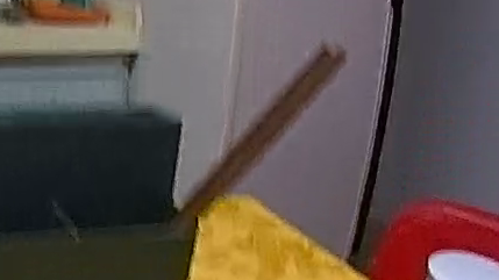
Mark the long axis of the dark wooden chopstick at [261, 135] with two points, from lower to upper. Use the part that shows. [178, 221] and [341, 48]
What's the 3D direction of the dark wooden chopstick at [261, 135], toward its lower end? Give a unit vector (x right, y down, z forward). x=-0.70, y=0.71, z=0.02
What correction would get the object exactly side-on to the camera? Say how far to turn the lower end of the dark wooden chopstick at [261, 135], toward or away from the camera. 0°
